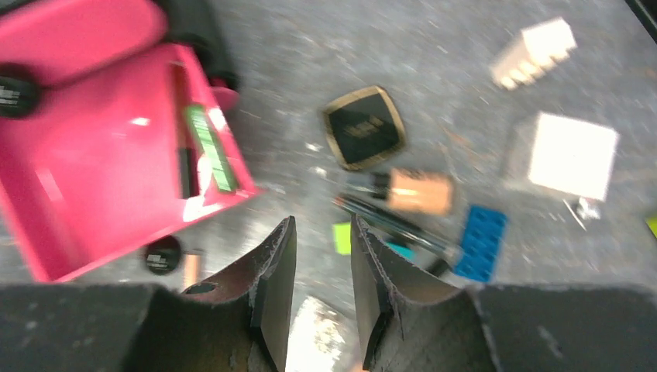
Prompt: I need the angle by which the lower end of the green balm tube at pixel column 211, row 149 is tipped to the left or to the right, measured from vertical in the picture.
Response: 27 degrees to the right.

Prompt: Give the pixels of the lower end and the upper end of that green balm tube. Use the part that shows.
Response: column 232, row 191 and column 189, row 105

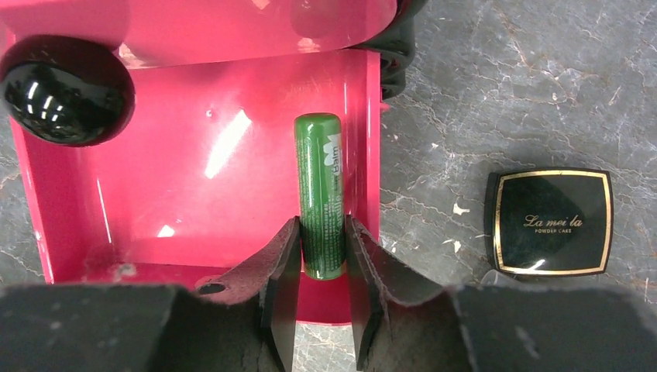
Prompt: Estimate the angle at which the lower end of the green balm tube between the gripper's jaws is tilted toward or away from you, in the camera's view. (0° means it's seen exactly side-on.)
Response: 18 degrees away from me.

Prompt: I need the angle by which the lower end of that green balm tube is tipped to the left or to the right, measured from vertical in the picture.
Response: 2 degrees to the right.

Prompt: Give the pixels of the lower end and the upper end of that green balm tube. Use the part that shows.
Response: column 324, row 279 and column 318, row 113

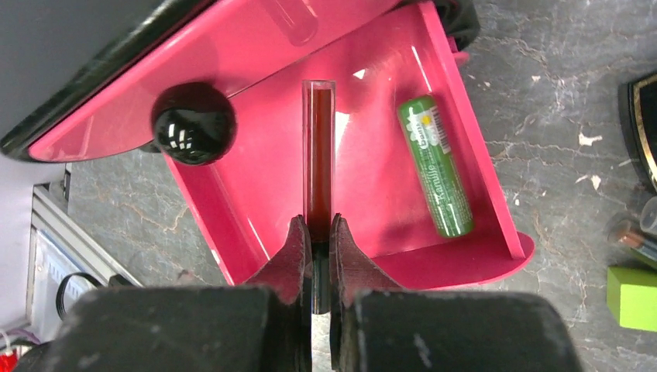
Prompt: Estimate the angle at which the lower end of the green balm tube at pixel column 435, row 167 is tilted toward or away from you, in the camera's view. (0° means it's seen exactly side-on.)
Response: 15 degrees away from me.

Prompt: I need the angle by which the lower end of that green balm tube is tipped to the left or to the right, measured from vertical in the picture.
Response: 17 degrees to the right.

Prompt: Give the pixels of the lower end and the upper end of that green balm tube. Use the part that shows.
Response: column 457, row 236 and column 414, row 99

